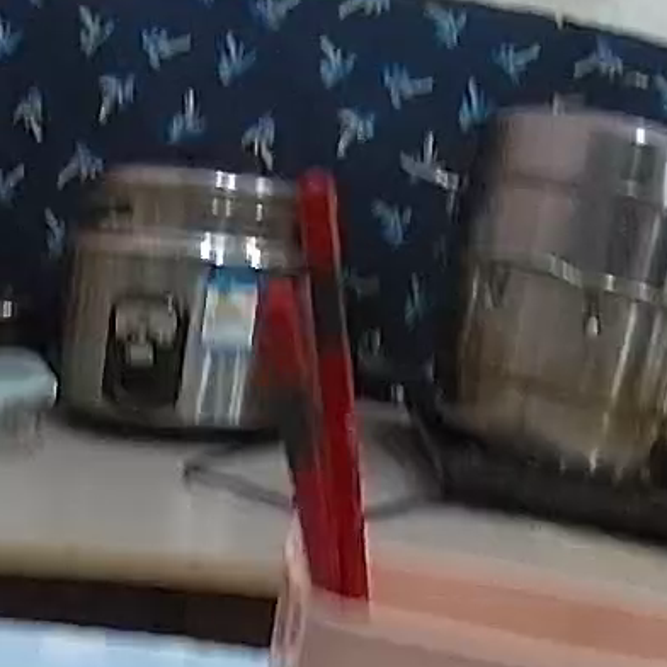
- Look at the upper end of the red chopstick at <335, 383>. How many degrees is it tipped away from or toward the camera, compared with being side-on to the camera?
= toward the camera by 11°
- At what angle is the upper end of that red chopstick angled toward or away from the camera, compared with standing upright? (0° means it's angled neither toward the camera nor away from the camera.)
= toward the camera by 2°
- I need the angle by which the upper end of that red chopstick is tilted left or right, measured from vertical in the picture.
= left by 5°
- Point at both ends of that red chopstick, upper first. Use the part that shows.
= <314, 170> and <354, 599>
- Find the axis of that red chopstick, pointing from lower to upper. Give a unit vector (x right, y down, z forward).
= (-0.09, -0.99, -0.14)
